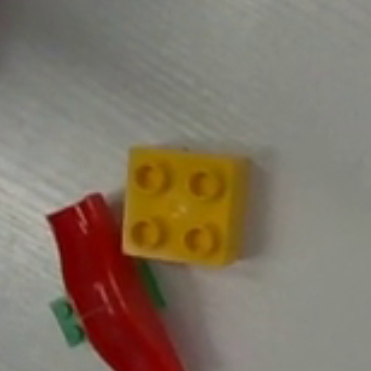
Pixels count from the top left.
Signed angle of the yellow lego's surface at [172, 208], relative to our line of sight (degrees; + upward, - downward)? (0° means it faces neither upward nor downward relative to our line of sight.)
-3
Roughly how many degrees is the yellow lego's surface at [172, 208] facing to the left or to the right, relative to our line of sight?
Left by 17 degrees
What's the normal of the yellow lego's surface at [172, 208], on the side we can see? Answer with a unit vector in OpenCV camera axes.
[-0.28, 0.03, -0.96]
